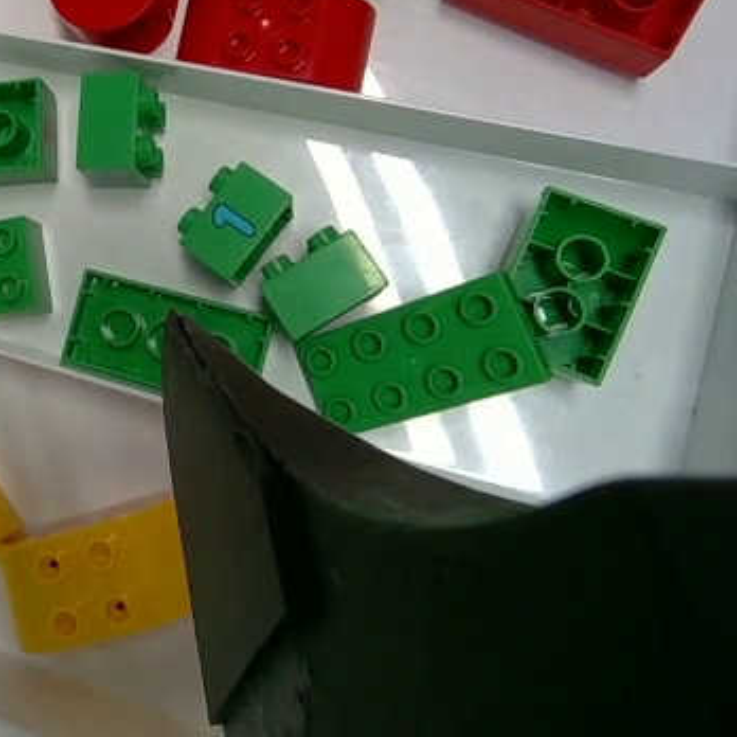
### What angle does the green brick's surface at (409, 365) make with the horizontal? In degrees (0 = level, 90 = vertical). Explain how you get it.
Normal (right, down, forward): [-0.30, 0.13, -0.94]
Up: [0.06, 0.01, -1.00]
Result: 22 degrees

